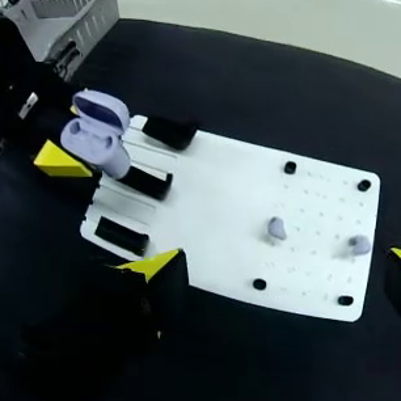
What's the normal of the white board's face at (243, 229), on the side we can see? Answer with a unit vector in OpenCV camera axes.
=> x=-0.18, y=-0.32, z=-0.93
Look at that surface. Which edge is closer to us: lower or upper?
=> Lower.
